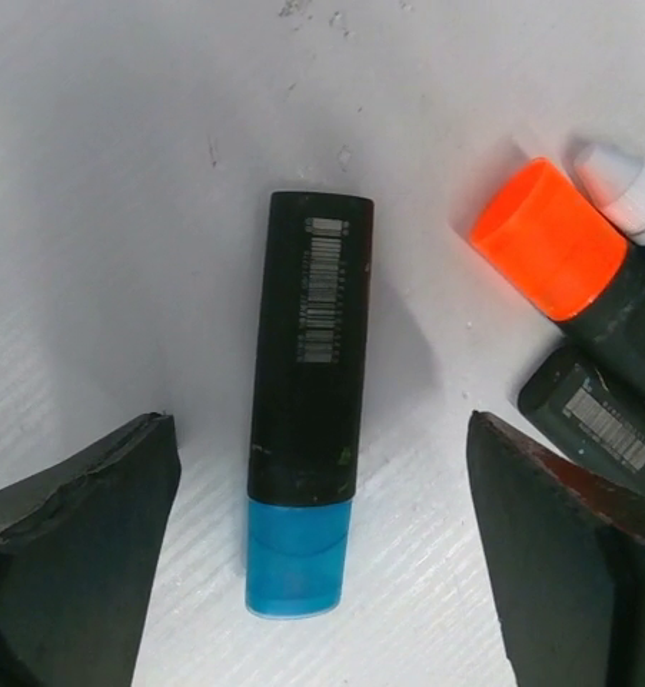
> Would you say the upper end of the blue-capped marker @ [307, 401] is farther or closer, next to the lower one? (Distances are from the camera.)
closer
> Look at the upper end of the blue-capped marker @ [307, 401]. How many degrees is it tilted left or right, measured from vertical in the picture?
5 deg right
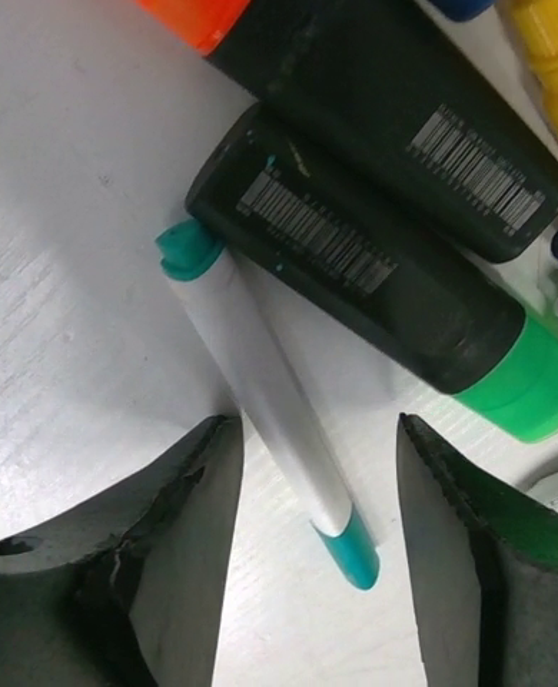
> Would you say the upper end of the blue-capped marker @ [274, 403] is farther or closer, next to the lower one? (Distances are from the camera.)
closer
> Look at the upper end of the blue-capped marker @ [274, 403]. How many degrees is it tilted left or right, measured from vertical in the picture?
29 deg left
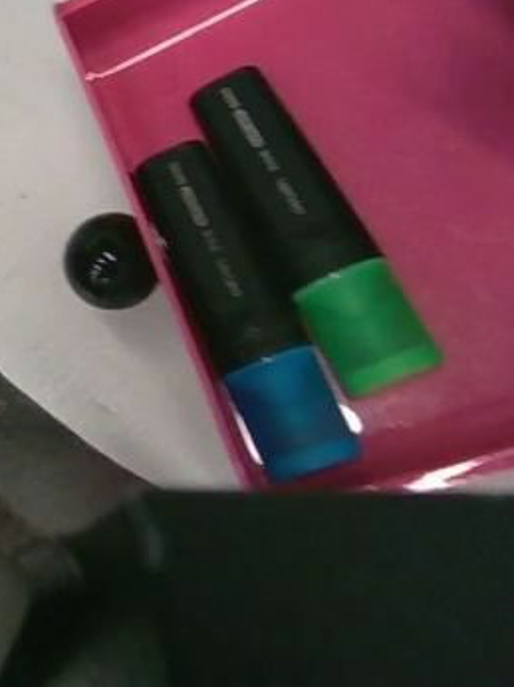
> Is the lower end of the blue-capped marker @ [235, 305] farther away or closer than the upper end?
closer
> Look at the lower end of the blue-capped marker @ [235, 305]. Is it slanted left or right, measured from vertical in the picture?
right
